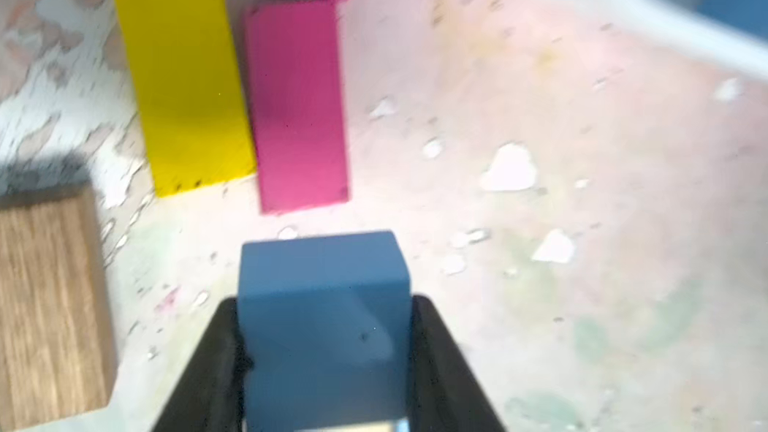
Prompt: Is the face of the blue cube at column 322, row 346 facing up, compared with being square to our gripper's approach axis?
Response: Yes.

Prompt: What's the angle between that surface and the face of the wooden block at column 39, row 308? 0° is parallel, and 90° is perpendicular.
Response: 7°.

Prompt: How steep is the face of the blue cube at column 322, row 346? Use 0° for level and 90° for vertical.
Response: 9°.

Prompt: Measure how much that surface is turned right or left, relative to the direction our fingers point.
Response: Right by 3°.

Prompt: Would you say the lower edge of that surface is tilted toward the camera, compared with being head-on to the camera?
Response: No.

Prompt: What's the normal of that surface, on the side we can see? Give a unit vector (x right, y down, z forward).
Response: (0.15, 0.42, -0.89)

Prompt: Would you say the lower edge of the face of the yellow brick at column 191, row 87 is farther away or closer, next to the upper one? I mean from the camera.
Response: Farther away.

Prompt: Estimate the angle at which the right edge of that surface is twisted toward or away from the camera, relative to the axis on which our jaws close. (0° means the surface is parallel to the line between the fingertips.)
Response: Away by 12°.

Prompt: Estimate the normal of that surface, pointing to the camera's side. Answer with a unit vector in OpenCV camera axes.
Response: (0.32, 0.36, -0.88)

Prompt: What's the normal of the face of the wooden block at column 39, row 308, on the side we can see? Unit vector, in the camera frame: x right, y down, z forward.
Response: (0.28, 0.37, -0.88)

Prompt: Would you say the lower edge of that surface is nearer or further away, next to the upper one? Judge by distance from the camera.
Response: Further away.

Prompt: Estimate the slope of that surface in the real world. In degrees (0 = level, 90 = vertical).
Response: 2°.

